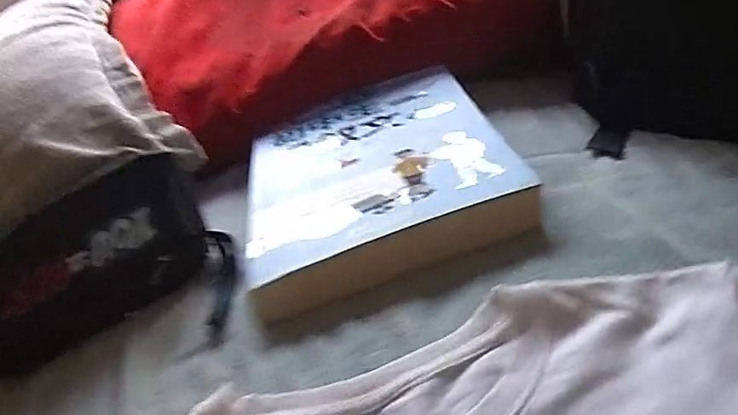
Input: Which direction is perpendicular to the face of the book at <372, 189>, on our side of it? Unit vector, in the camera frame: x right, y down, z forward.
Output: x=-0.27, y=-0.84, z=-0.48
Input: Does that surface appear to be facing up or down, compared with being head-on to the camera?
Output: up
